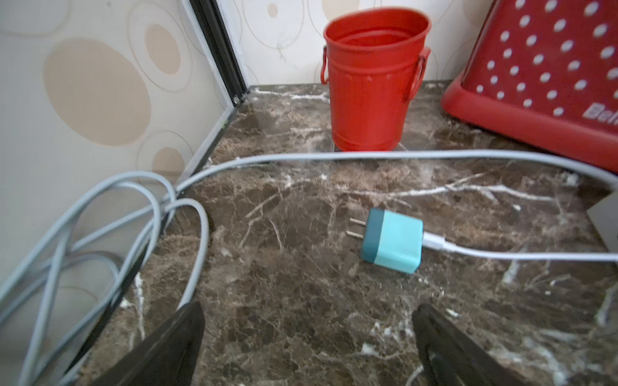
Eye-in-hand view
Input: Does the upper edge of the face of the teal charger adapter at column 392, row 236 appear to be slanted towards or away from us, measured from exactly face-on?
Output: away
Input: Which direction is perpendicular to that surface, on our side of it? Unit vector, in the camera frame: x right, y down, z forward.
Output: (-0.08, -0.58, -0.81)
